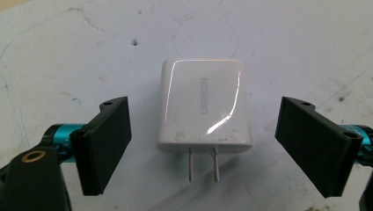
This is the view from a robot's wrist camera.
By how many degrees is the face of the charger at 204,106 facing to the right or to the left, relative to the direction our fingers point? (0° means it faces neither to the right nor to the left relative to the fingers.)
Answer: 0 degrees.
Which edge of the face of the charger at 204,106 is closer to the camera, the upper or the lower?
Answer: Lower.
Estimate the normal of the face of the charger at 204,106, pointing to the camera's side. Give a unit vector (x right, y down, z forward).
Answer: [0.00, -0.38, -0.93]
